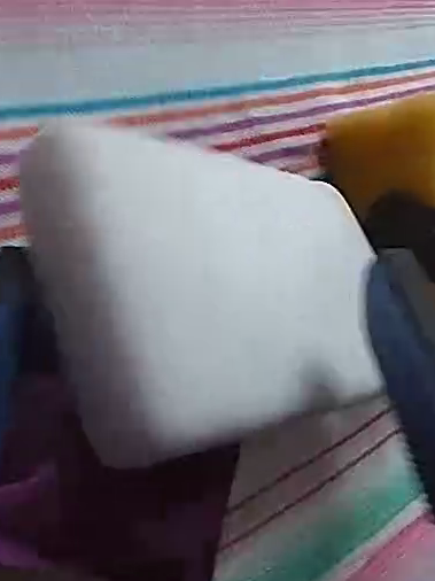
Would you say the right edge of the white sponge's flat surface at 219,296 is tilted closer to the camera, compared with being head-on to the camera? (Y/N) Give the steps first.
Normal (right, down, forward): (0.72, -0.30, -0.62)
Result: N
